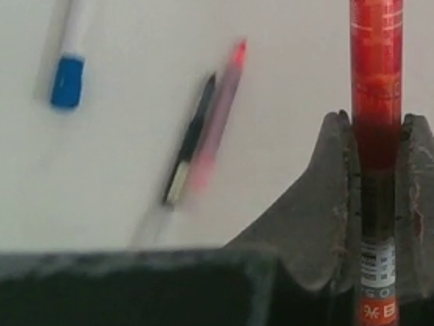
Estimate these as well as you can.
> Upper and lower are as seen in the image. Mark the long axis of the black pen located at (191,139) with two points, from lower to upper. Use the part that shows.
(166,206) and (214,74)
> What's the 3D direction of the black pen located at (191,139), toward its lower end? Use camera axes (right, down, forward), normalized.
[-0.26, 0.86, -0.43]
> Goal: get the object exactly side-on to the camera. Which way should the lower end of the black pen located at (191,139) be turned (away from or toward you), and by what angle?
Turn it 27° away from me
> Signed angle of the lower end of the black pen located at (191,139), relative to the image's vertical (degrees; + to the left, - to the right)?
20
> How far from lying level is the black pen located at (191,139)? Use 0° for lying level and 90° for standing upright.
2°
